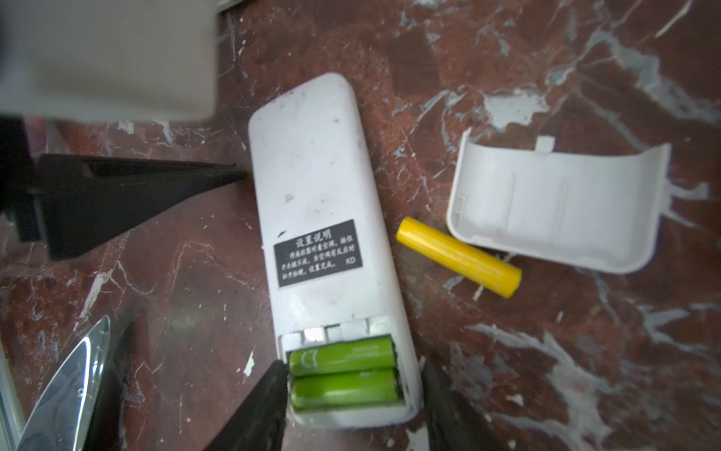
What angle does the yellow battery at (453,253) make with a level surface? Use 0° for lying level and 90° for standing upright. 1°
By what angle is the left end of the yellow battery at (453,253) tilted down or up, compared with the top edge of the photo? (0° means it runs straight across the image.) up by 28°
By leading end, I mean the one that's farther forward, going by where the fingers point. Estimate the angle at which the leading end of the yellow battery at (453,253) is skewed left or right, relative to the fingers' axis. left by 56°
